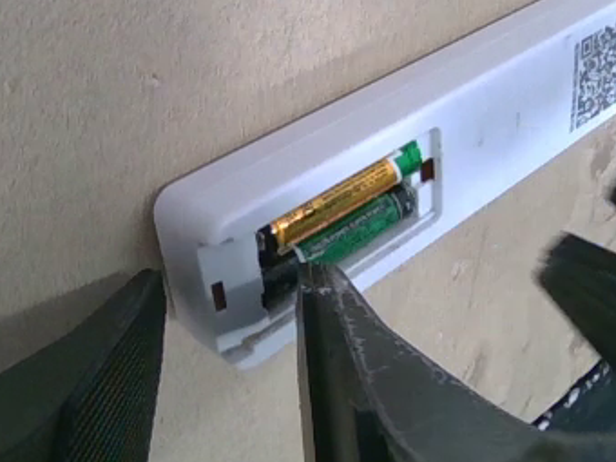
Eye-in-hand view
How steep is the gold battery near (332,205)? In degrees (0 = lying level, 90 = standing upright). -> 0 degrees
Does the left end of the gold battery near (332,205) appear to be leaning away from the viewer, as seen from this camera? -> no
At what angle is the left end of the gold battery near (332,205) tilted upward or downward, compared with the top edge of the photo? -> downward by 30 degrees
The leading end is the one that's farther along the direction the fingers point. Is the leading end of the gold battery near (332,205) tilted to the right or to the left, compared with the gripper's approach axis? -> to the right
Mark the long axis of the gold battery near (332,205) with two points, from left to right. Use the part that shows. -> (267,242) and (398,167)
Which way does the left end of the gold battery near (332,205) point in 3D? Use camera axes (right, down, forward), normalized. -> x=-0.74, y=0.43, z=-0.51
